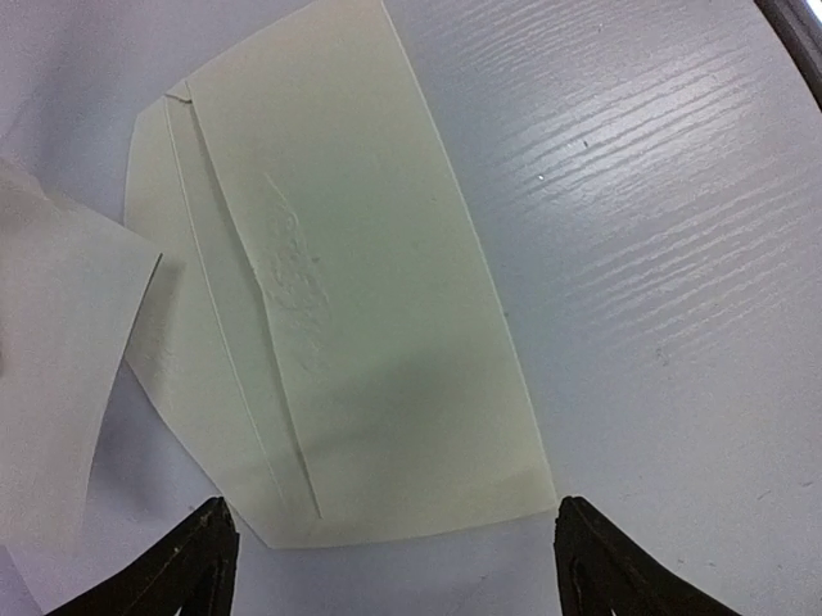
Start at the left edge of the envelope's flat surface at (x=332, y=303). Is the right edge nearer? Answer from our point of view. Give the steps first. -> Normal (right, down, forward): x=-0.23, y=0.08, z=-0.97
Result: Yep
